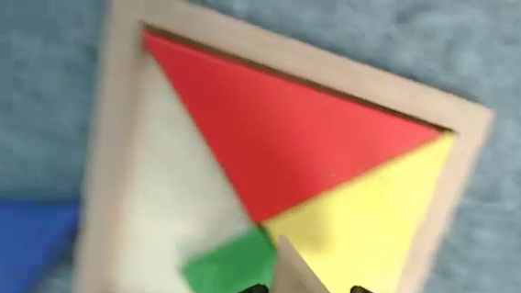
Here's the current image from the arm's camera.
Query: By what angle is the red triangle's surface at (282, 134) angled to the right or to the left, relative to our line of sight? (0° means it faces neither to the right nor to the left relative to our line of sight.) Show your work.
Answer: Normal (right, down, forward): x=-0.16, y=0.12, z=-0.98
Result: Left by 6 degrees
